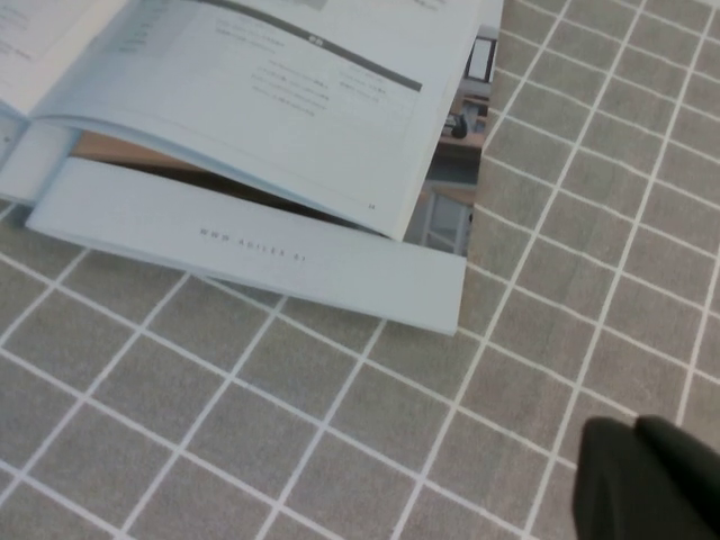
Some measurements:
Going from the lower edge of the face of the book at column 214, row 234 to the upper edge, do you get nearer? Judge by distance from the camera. No
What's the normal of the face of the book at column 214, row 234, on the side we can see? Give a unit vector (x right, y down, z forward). (0.14, -0.44, -0.89)
